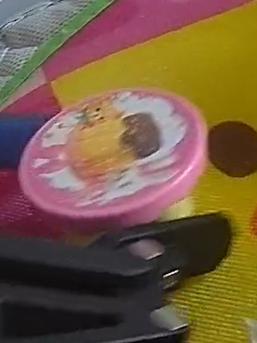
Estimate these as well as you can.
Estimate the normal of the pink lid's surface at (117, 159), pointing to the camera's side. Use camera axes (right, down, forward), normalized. (-0.22, -0.66, -0.72)
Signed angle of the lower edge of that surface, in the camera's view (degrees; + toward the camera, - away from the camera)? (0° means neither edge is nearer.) 44
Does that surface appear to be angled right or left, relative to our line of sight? left
